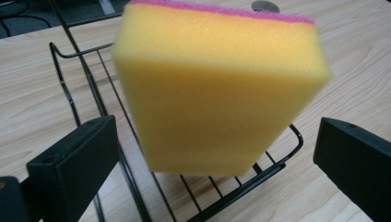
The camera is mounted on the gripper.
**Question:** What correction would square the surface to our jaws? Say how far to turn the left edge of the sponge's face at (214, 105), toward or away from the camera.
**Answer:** Turn it 3° toward the camera

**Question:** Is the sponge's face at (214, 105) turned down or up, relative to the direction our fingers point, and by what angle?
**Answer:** 38° down

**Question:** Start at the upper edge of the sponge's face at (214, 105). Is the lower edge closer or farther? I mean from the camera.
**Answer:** Farther

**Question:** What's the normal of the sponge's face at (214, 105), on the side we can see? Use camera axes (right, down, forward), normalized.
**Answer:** x=-0.04, y=0.82, z=-0.57

